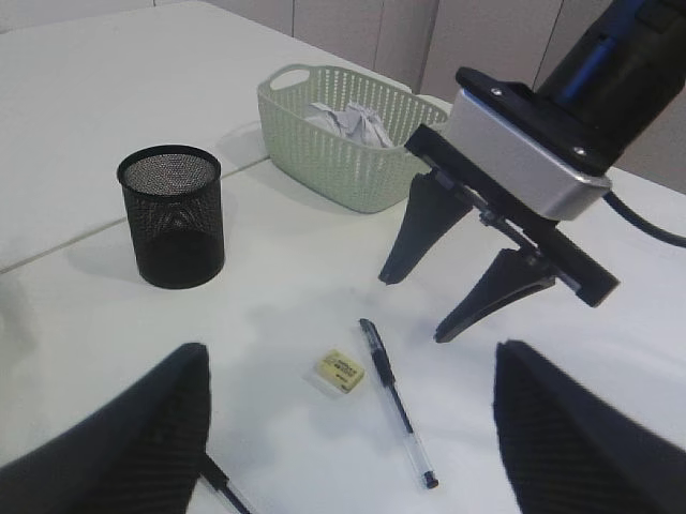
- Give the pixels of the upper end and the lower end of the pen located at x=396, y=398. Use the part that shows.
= x=364, y=317 and x=431, y=488
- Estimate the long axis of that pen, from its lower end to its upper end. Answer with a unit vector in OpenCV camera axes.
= x=-0.27, y=-0.67, z=0.69
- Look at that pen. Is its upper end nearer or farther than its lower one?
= farther
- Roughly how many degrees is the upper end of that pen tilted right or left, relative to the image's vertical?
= left by 21 degrees
